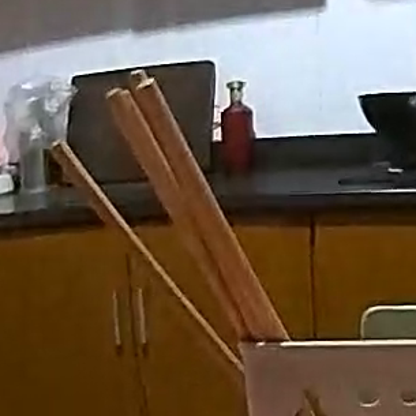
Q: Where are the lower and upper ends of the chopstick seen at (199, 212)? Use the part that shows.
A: (275, 346) and (128, 77)
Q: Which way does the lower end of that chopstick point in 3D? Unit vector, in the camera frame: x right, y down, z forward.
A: (0.49, 0.86, 0.17)
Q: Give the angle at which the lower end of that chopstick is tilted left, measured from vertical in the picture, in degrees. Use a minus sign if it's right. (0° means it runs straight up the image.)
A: -29
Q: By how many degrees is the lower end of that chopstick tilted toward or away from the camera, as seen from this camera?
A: away by 10°
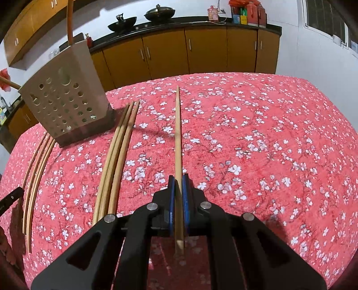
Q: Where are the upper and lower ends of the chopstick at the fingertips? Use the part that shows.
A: (177, 86) and (179, 254)
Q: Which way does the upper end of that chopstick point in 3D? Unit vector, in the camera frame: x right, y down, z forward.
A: (-0.01, -0.74, 0.67)
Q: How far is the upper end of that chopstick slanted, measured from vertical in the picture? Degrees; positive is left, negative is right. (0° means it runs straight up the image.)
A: 1
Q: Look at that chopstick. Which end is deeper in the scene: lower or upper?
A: upper
